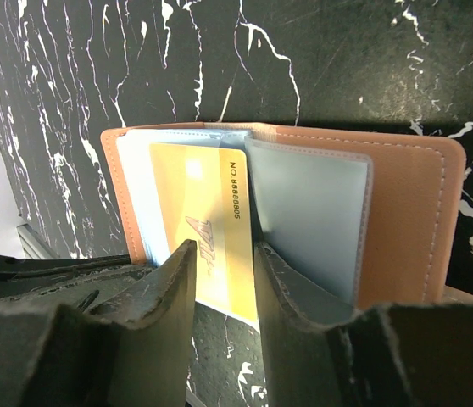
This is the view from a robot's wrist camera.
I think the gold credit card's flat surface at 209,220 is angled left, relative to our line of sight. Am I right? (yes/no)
Yes.
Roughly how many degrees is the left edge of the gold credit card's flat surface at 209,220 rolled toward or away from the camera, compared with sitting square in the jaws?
35° away from the camera.
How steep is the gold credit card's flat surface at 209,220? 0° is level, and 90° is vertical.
9°.
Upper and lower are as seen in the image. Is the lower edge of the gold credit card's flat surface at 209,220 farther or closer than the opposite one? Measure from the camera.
Farther.
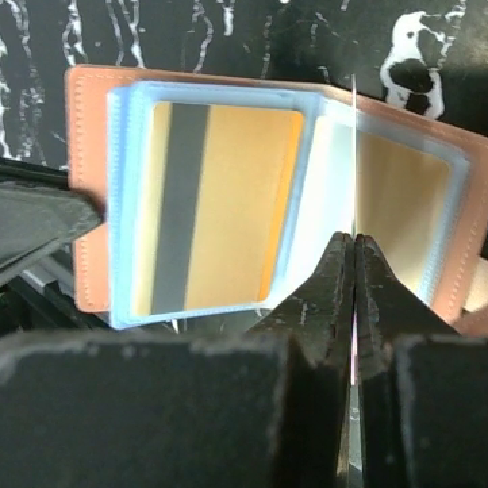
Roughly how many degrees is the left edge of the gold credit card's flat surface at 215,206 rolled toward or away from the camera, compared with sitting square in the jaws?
23° toward the camera.
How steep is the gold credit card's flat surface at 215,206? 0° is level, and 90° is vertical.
58°.
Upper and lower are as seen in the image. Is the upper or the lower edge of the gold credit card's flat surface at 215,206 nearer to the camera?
The upper edge.
